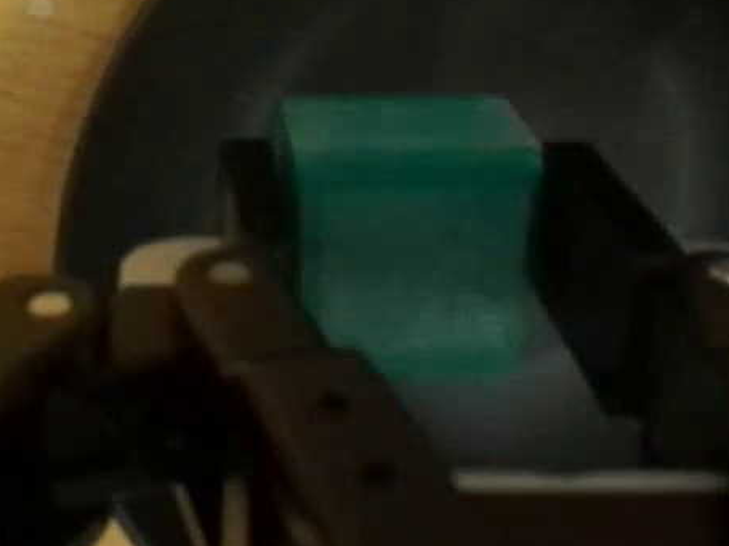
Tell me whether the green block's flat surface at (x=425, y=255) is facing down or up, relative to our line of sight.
Down.
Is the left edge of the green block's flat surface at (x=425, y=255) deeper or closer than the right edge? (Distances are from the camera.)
Closer.
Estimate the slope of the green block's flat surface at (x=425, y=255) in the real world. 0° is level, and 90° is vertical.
3°.
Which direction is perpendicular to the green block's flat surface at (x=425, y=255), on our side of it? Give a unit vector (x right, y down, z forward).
[0.20, 0.30, -0.93]
